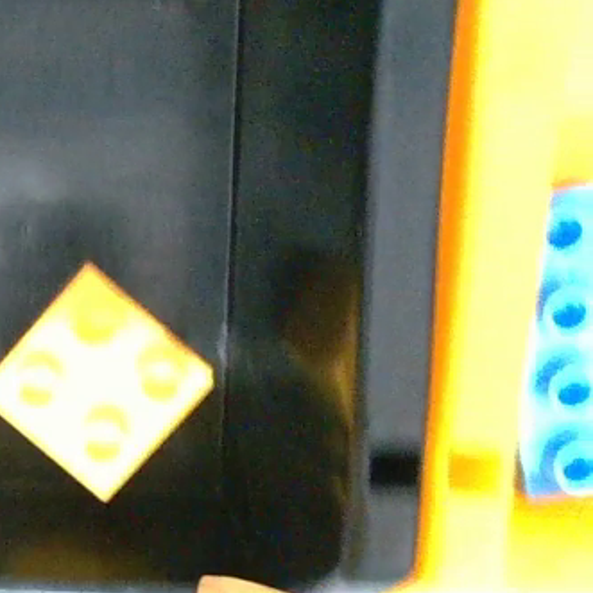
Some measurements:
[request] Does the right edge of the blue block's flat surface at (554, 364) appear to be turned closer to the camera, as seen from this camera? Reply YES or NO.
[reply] NO
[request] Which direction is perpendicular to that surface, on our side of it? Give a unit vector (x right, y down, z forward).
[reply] x=0.18, y=0.05, z=-0.98
